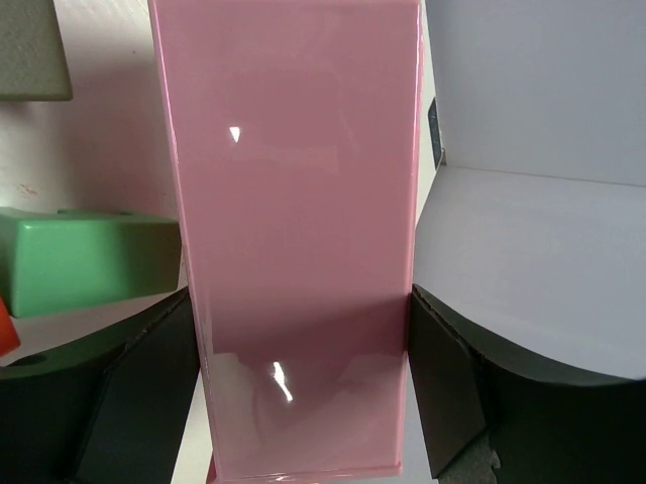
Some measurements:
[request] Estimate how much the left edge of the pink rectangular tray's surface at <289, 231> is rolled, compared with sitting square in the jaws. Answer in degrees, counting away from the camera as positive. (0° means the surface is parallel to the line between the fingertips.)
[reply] -6
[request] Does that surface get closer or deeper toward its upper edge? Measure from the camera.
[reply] closer
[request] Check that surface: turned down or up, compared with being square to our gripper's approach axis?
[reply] up
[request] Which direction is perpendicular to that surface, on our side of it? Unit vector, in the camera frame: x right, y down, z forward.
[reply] x=0.09, y=0.33, z=-0.94
